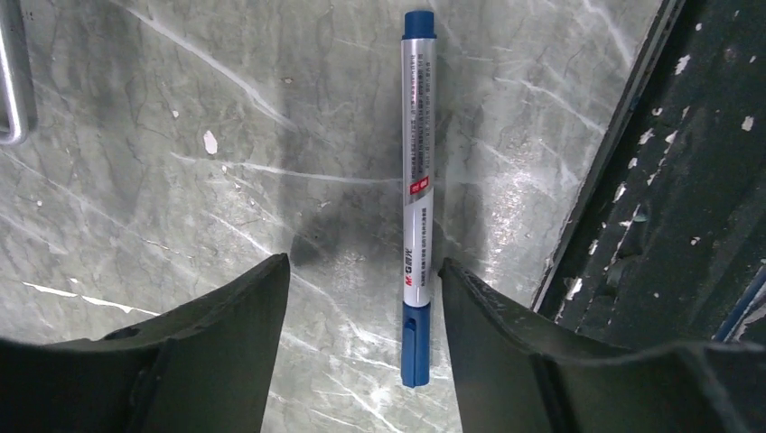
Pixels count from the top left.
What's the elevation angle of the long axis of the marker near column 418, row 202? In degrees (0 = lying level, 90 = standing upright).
1°
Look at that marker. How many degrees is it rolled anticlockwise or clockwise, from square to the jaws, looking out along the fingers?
anticlockwise by 3°
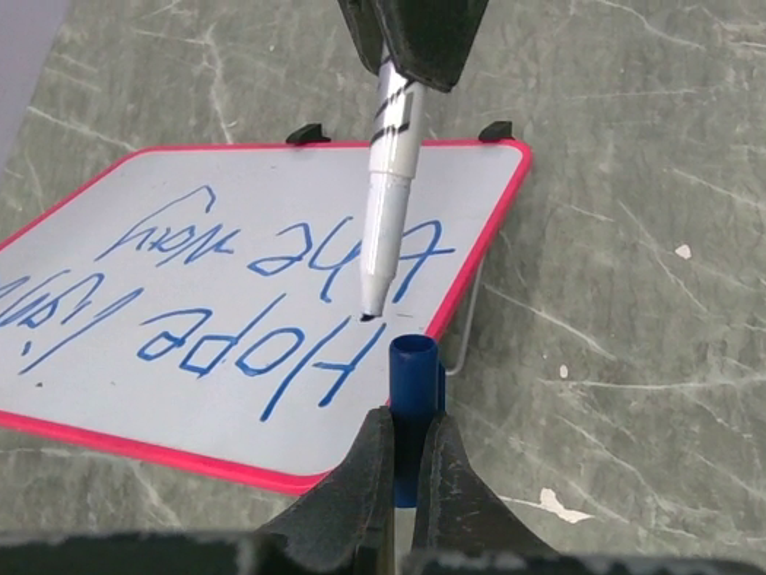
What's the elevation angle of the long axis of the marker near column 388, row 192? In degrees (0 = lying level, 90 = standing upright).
25°
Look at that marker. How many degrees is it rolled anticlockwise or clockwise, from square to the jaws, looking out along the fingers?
clockwise by 10°
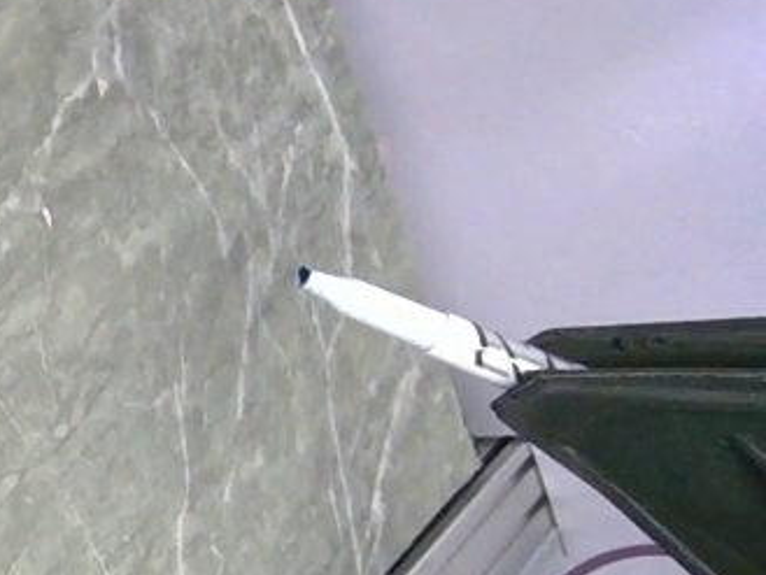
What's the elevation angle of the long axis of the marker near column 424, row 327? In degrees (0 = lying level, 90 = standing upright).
34°
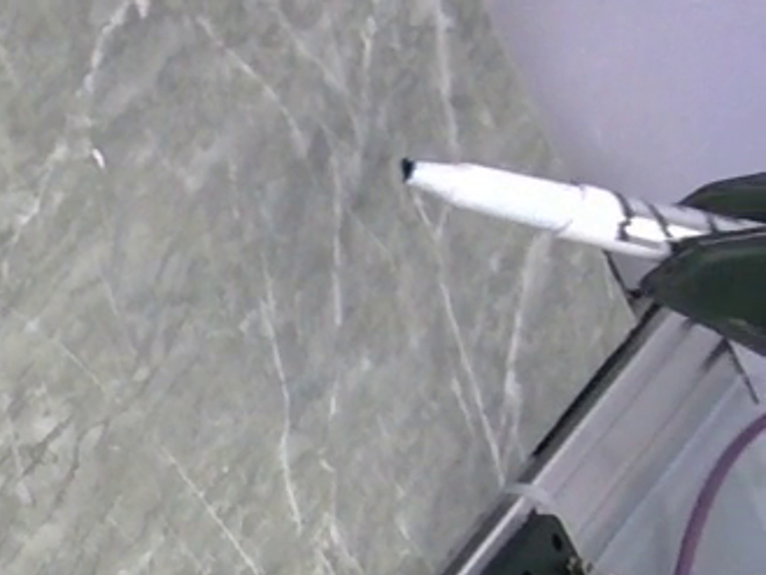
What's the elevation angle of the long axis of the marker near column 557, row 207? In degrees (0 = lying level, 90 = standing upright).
32°
